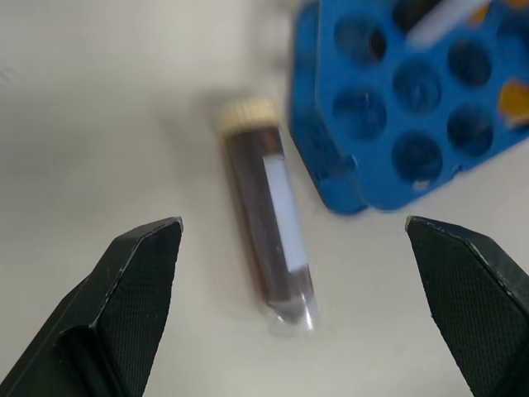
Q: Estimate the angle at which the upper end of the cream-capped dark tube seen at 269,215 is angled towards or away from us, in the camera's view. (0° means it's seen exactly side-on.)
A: 5 degrees towards us
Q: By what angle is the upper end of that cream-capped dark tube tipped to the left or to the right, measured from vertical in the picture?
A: 15 degrees to the left
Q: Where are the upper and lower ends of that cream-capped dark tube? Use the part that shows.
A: 239,101 and 300,333
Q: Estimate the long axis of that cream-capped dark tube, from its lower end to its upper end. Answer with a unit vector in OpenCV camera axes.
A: [-0.25, -0.97, -0.02]
